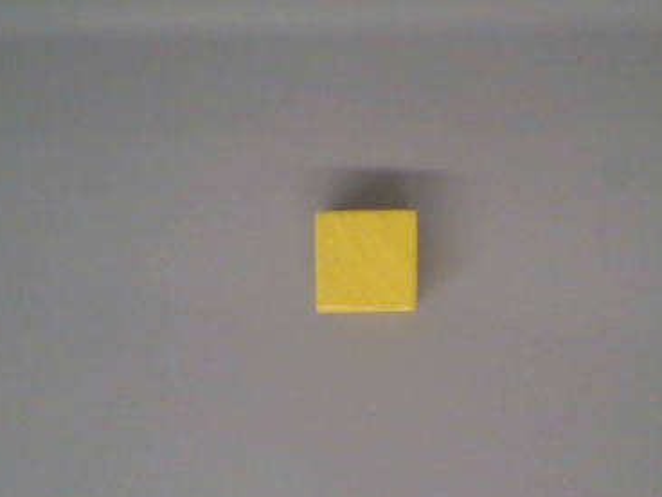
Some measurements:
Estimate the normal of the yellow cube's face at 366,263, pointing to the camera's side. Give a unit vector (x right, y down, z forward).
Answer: [-0.04, -0.10, -0.99]
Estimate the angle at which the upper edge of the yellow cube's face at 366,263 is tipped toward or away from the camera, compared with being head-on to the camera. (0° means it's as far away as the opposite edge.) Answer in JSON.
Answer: {"direction": "away", "degrees": 5}
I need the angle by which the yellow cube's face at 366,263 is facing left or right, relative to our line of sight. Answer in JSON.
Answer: {"direction": "none", "degrees": 0}
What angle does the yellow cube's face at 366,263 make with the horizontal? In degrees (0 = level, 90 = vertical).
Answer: 4°
